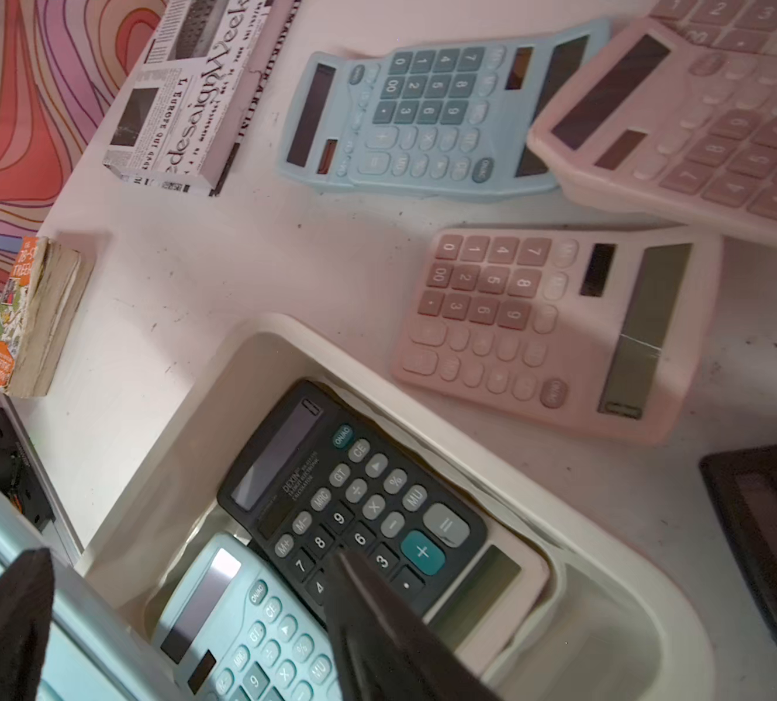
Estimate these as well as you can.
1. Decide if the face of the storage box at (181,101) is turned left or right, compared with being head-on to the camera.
Left.
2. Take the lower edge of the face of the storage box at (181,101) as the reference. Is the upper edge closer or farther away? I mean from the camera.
Farther away.
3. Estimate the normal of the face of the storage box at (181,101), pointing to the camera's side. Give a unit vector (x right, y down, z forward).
[-0.14, -0.24, -0.96]
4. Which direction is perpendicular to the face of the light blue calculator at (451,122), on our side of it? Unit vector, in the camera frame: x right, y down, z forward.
[-0.08, -0.22, -0.97]
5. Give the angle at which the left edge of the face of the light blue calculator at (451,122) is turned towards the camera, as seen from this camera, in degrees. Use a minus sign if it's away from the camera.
-3
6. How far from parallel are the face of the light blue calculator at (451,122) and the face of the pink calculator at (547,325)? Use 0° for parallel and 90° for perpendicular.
11 degrees.
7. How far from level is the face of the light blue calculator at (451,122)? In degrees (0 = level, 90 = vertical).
3 degrees.
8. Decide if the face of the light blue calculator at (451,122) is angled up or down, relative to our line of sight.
Up.
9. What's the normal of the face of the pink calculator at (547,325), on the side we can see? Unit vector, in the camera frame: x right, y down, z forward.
[-0.25, -0.27, -0.93]
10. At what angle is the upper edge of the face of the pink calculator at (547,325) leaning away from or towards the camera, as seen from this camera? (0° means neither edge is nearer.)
18 degrees away from the camera.
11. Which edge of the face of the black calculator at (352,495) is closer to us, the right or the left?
The right edge.
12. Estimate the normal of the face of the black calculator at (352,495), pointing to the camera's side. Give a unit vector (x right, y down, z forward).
[-0.09, -0.22, -0.97]
